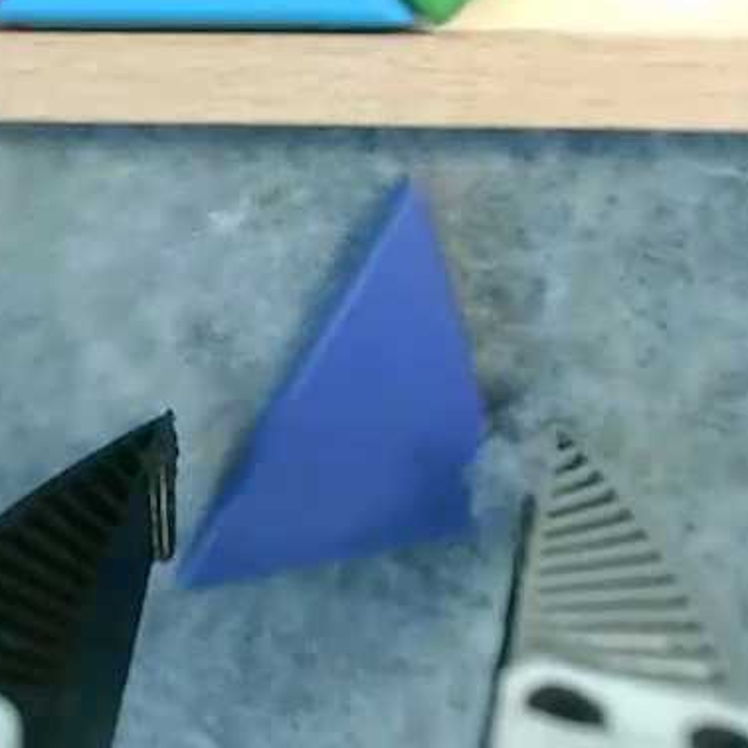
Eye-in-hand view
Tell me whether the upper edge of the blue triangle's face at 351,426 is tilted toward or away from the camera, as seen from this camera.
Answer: toward
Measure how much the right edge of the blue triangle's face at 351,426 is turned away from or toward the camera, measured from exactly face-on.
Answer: away by 1 deg
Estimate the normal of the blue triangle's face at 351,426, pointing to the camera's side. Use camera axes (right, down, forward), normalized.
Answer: (0.04, 0.46, -0.89)
